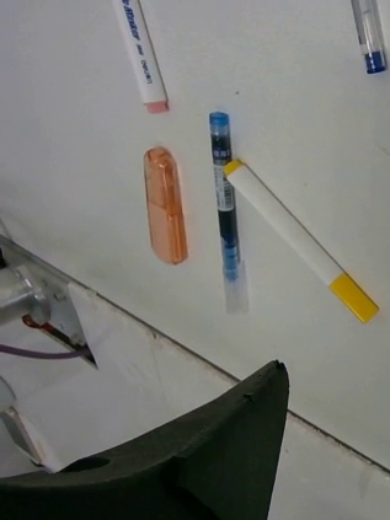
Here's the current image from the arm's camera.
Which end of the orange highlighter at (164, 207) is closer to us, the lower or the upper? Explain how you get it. Ends: upper (158, 148); lower (171, 264)
Axis, lower to upper (right, down, forward): [-0.05, -0.85, -0.53]
Result: the upper end
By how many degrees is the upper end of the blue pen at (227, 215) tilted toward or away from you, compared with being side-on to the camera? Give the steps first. Ends: upper (216, 112); lower (237, 311)
Axis, lower to upper (right, down, forward): [-0.12, -0.82, -0.56]
Result: toward me by 30°
